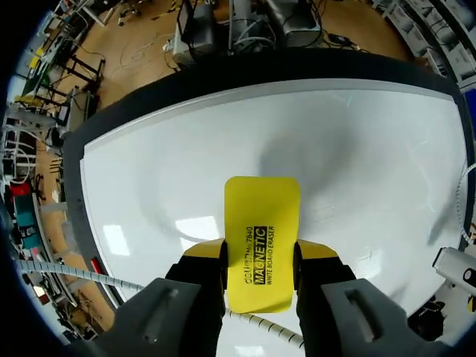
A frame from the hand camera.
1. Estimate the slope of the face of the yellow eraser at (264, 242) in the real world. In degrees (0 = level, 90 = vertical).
8 degrees
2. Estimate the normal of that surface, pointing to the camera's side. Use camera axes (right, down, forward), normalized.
x=-0.12, y=-0.10, z=-0.99
